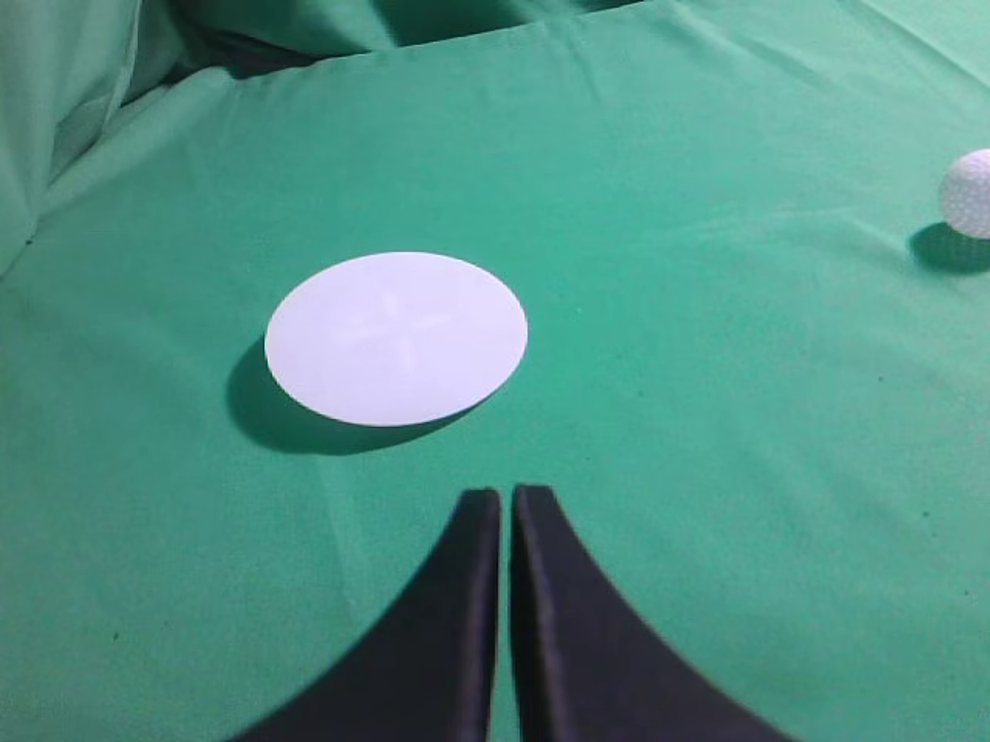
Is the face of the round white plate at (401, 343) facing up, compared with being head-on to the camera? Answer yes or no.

yes

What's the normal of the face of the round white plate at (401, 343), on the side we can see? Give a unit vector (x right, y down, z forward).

(-0.05, -0.71, -0.71)

